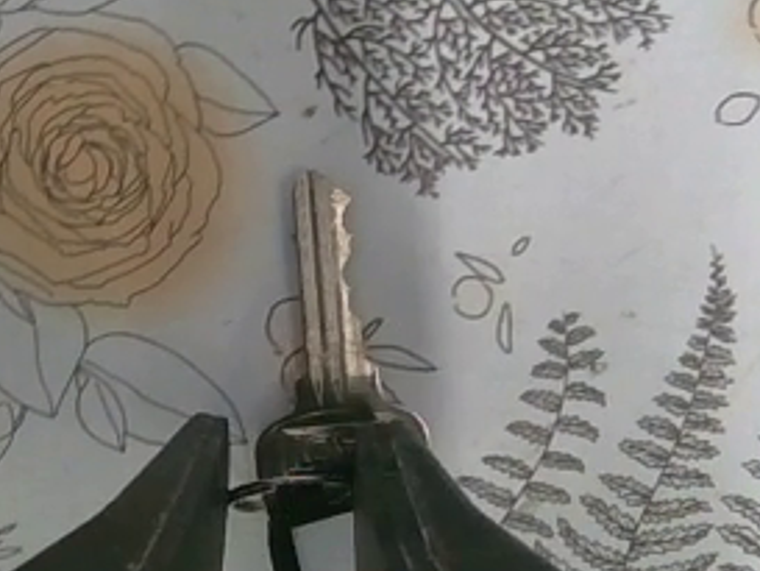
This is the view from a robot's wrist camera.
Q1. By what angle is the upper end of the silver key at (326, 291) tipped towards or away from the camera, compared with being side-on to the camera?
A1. 5° towards

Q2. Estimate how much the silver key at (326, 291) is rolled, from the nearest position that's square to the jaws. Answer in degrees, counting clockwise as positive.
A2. -8

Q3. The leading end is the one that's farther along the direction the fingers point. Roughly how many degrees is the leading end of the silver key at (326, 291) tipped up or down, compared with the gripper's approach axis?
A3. 46° up

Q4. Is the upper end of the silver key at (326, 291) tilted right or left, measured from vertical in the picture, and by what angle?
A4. 6° left

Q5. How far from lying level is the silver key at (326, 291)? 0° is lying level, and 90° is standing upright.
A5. 2°

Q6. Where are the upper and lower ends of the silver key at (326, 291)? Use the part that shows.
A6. (314, 172) and (338, 409)

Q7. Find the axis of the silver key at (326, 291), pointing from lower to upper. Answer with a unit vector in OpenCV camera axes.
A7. x=-0.09, y=-0.99, z=-0.09

